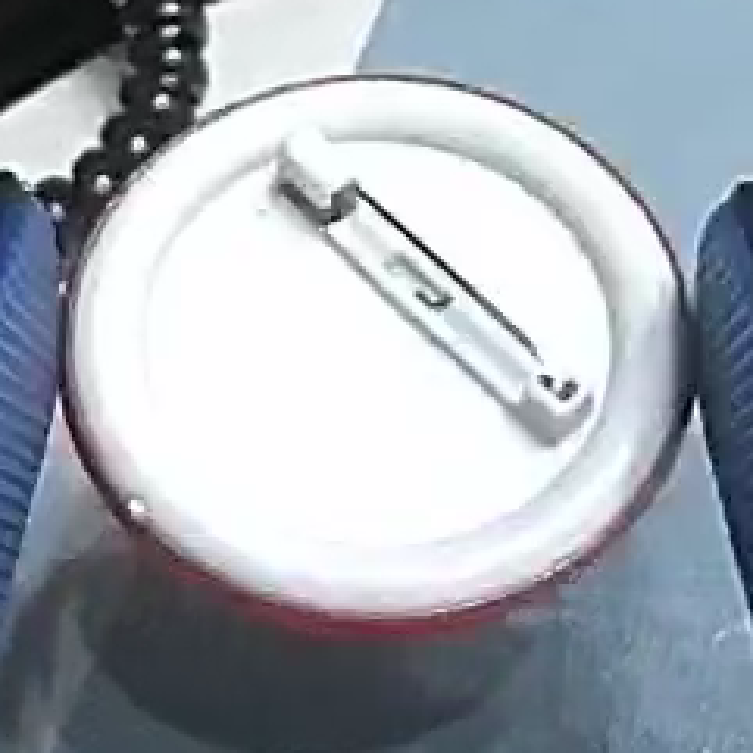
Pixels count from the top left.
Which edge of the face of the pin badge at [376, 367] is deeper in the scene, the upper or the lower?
upper
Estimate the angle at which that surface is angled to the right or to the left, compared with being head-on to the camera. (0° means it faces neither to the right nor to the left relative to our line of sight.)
1 degree right
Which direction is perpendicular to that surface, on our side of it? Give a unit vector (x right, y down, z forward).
x=0.02, y=-0.37, z=-0.93
